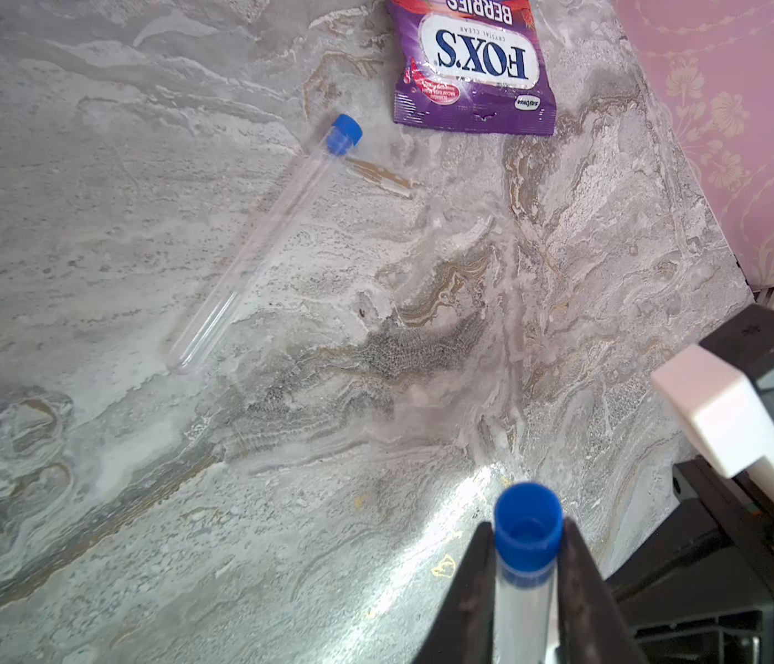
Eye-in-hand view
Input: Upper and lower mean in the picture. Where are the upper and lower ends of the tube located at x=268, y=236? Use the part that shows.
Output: x=351, y=117 and x=175, y=370
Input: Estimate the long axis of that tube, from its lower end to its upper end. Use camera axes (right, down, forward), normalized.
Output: x=0.46, y=-0.87, z=0.15
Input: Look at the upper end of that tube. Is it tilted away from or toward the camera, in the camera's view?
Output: away from the camera
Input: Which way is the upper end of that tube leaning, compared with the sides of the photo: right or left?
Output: right
